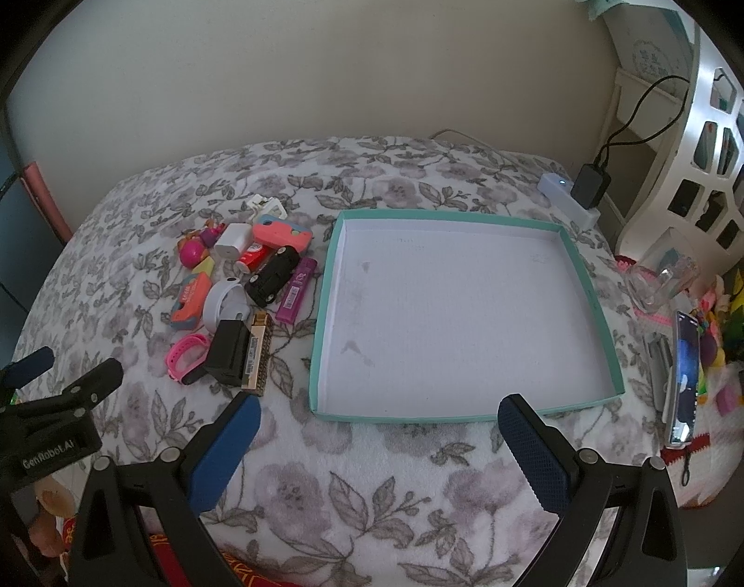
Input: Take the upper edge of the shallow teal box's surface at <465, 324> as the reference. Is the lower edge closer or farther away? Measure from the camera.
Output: closer
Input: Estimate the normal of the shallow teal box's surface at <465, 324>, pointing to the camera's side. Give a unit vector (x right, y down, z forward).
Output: [-0.05, -0.57, -0.82]
